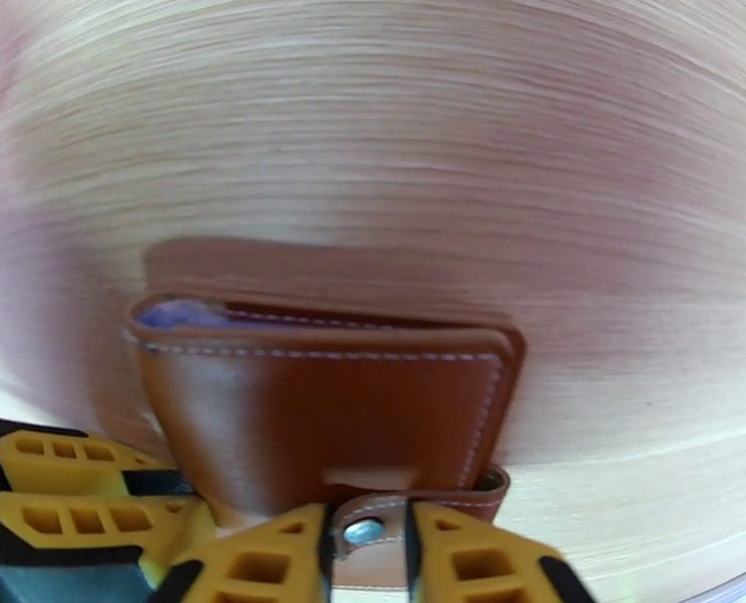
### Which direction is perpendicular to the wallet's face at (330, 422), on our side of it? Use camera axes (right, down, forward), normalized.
(-0.02, 0.42, -0.91)

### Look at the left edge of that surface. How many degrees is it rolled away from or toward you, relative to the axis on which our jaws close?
2° away from me

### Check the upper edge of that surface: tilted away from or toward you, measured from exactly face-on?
toward me

